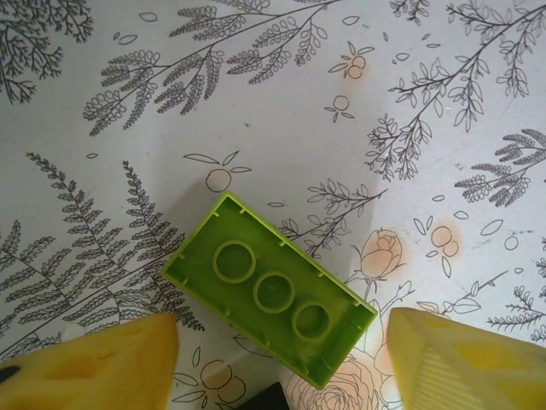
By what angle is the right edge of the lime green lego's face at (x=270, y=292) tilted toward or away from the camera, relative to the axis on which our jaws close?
9 deg away from the camera
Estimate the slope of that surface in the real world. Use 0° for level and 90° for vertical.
3 deg
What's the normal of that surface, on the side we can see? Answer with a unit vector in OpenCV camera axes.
[0.13, -0.02, -0.99]
